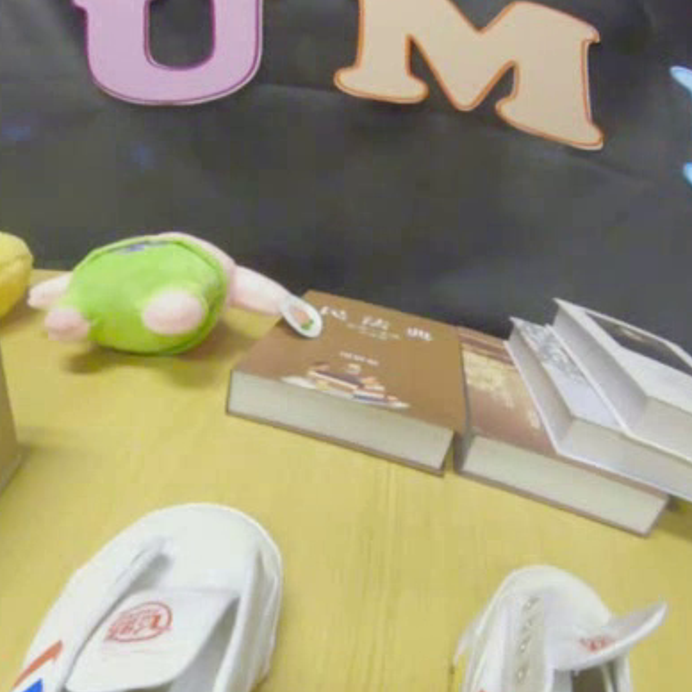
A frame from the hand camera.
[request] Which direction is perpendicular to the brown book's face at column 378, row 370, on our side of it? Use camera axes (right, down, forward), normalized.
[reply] x=0.21, y=-0.92, z=-0.34
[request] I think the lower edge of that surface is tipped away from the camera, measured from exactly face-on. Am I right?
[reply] No
